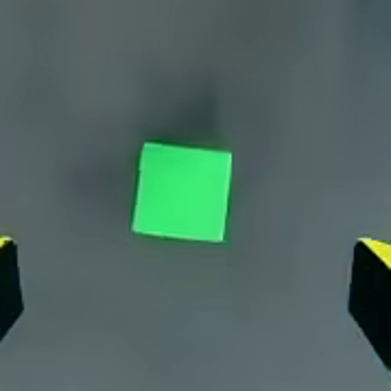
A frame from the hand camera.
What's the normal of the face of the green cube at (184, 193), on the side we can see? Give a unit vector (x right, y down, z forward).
[0.06, 0.01, -1.00]
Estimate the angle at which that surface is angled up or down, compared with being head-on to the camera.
0°
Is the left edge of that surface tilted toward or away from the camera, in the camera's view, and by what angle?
2° toward
